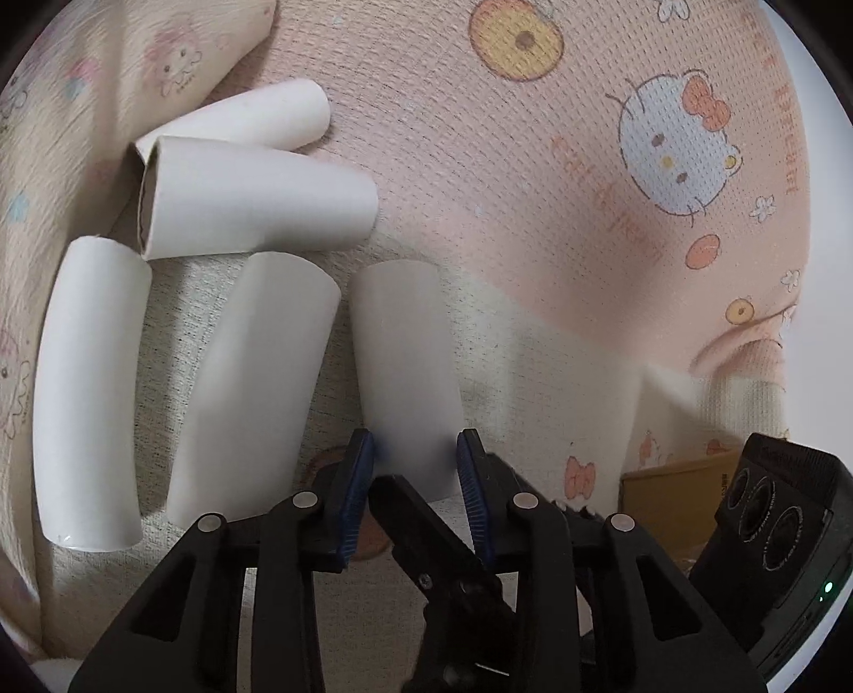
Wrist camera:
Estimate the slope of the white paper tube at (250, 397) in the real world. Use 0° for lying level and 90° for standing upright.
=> 2 degrees
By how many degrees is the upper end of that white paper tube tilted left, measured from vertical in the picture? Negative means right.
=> -18
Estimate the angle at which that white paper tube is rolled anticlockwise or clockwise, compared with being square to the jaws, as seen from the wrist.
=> 15 degrees clockwise
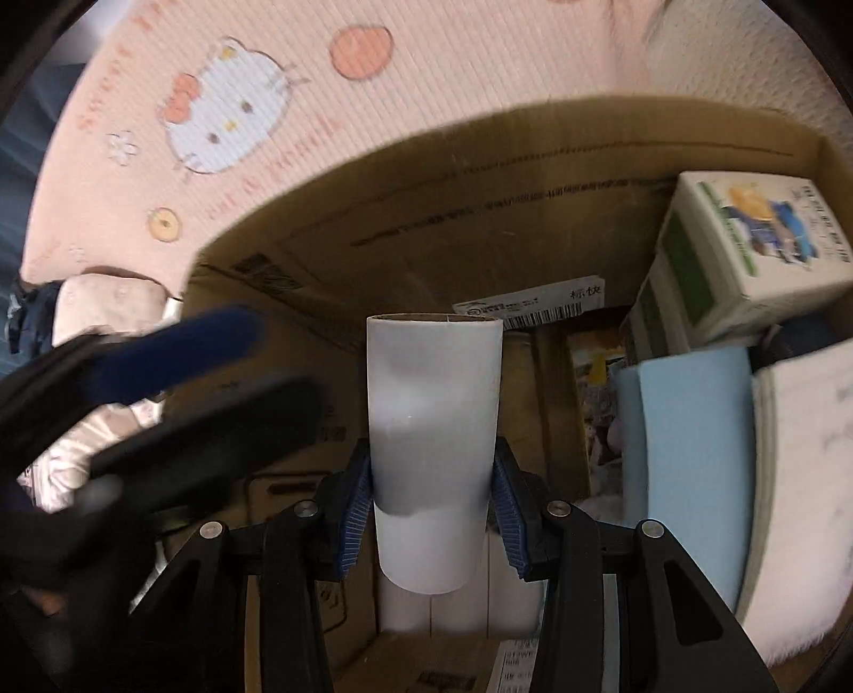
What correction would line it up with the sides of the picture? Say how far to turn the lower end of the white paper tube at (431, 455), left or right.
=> turn it 2 degrees right
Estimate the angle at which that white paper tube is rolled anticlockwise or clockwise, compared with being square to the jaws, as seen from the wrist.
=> 2 degrees clockwise
